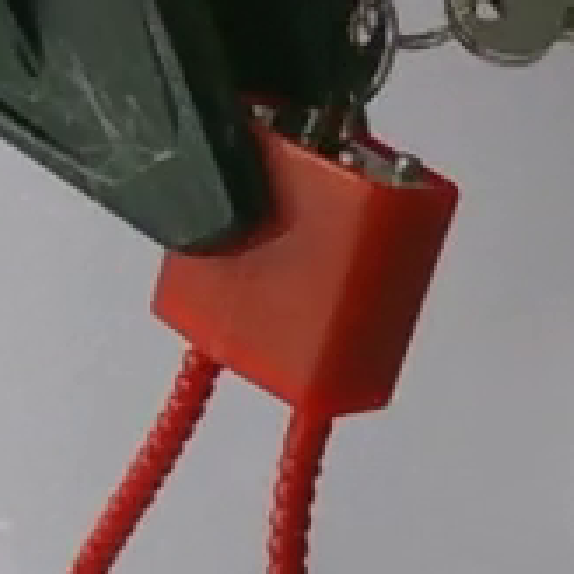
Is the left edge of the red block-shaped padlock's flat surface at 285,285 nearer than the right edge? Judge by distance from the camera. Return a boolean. False
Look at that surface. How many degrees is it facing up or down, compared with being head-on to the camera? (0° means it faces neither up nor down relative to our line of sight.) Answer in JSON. {"direction": "down", "degrees": 3}
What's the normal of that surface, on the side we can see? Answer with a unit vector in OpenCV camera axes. x=-0.60, y=0.05, z=-0.80
